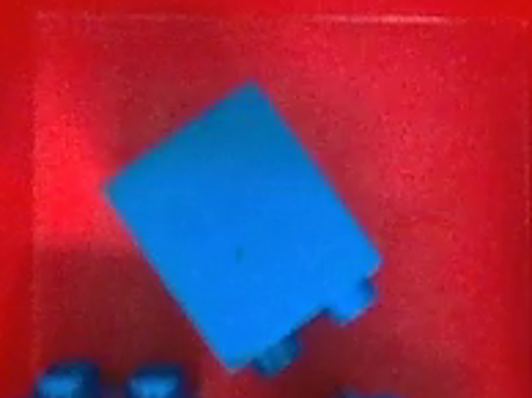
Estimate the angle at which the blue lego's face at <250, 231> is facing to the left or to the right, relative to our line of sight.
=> 0°
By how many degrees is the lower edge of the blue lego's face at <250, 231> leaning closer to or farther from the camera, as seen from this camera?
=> 0°
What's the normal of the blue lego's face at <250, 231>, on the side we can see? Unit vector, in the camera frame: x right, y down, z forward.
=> (0.02, -0.03, -1.00)
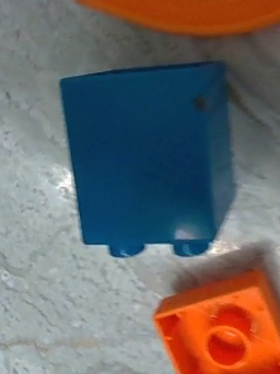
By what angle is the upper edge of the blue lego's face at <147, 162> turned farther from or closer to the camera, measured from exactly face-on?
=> closer to the camera by 14°
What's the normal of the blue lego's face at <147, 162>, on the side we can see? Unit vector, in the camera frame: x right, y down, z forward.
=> (-0.34, 0.28, -0.90)
